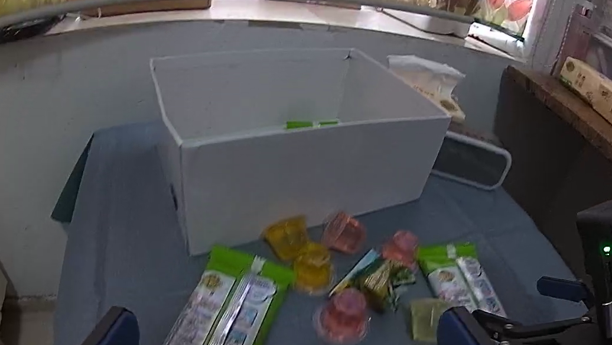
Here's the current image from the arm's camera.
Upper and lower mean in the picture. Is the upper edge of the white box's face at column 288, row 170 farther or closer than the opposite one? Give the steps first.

Normal (right, down, forward): [0.45, 0.58, -0.68]
Result: Closer

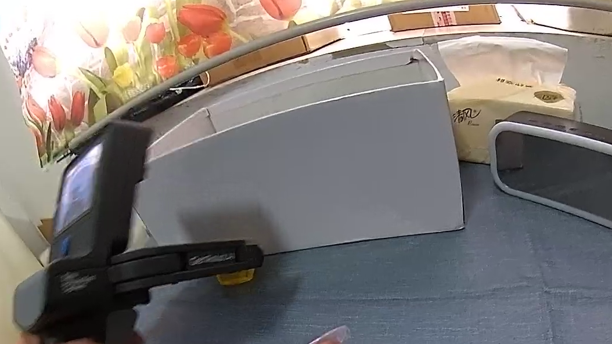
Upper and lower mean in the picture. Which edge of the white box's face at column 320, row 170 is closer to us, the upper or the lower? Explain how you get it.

Normal (right, down, forward): [-0.17, 0.42, -0.89]
Result: The upper edge

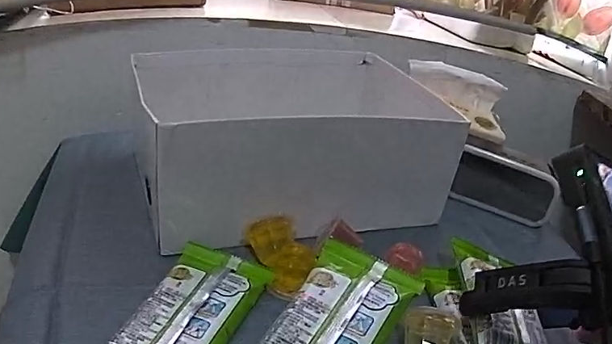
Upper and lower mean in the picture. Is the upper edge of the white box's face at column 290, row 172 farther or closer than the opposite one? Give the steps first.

Normal (right, down, forward): [0.37, 0.48, -0.79]
Result: Closer

